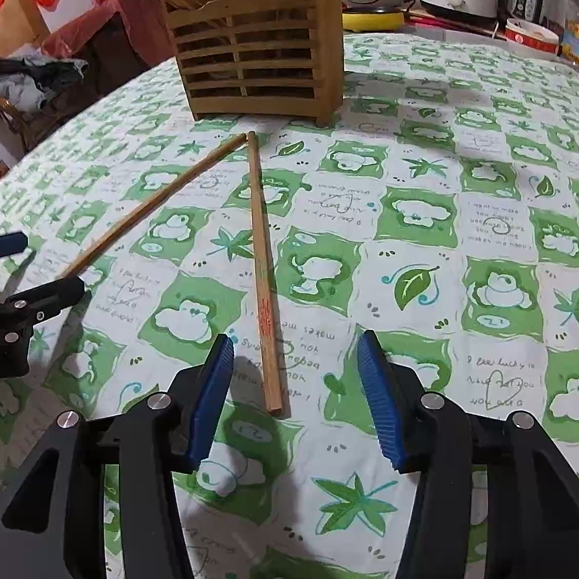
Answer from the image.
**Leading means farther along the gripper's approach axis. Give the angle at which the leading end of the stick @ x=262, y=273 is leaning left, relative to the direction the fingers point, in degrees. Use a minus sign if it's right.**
9

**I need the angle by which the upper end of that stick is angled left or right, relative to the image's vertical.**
Left by 5 deg

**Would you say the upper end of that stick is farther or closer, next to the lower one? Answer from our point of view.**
Farther

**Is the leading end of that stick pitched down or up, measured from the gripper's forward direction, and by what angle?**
Up by 35 deg

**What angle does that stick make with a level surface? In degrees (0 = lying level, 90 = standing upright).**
0 deg

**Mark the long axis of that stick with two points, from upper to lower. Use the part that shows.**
x=253, y=131 and x=276, y=414

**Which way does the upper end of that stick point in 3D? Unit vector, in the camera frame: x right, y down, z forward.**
[-0.12, -0.82, 0.56]

